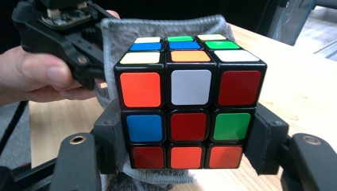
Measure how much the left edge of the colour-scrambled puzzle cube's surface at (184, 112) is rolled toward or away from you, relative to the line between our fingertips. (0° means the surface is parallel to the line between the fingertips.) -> Toward me by 2 degrees.
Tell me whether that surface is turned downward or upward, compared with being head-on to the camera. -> Downward.
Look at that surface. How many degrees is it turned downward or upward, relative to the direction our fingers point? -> Downward by 9 degrees.
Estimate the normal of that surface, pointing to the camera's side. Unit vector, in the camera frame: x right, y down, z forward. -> (0.04, 0.45, -0.89)
